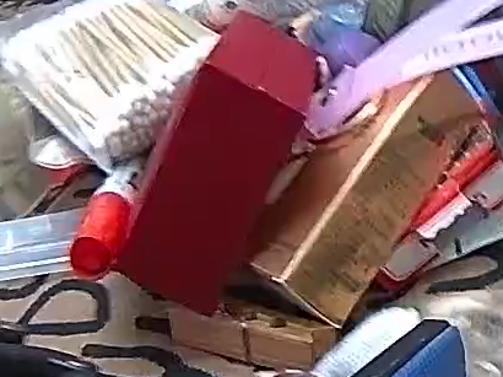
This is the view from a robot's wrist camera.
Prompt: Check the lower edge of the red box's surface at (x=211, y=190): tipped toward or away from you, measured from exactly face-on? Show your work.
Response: Normal (right, down, forward): (-0.08, 0.32, -0.94)
Result: away

